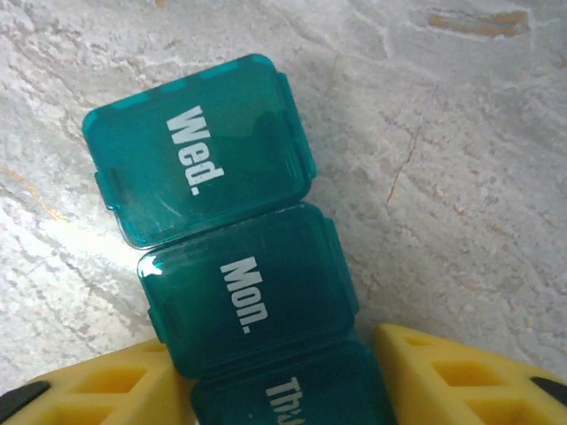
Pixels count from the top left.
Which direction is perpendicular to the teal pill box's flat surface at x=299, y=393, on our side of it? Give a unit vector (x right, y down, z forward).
x=0.04, y=0.13, z=-0.99
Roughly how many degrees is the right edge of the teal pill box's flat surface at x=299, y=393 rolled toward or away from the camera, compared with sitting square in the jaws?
3 deg away
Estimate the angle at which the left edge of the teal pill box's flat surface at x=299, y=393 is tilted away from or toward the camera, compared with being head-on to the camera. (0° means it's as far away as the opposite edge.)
5 deg toward
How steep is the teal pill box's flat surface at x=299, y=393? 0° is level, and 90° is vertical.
3 deg
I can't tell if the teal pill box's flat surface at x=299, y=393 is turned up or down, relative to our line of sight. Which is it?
Down
